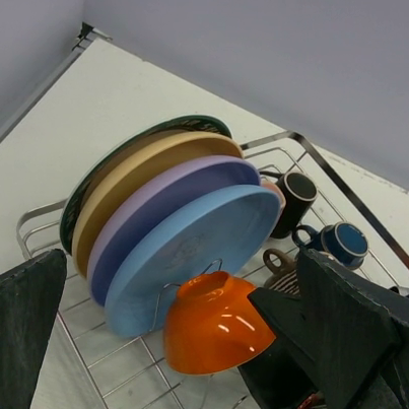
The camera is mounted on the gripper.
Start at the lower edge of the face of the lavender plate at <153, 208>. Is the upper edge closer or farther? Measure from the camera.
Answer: closer
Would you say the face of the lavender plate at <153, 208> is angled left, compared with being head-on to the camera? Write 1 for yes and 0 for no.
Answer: 0
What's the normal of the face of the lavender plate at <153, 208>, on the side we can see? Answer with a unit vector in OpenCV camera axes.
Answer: (0.61, 0.64, -0.47)
